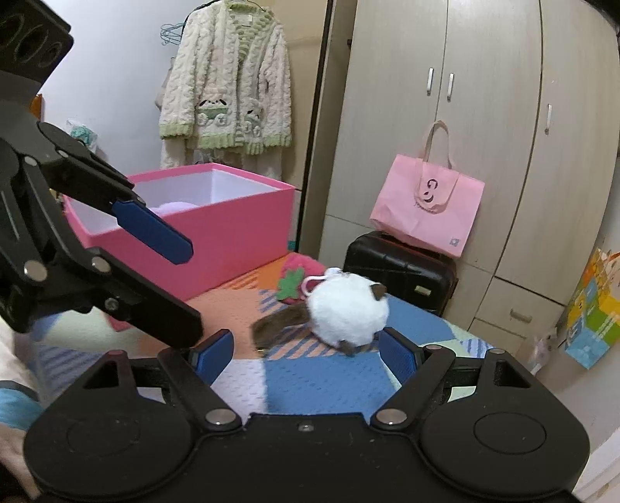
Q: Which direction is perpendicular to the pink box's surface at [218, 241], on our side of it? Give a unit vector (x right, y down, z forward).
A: x=0.79, y=0.38, z=-0.48
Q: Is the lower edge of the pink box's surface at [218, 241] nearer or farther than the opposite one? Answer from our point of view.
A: farther
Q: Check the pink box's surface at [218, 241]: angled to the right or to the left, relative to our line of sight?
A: to the right
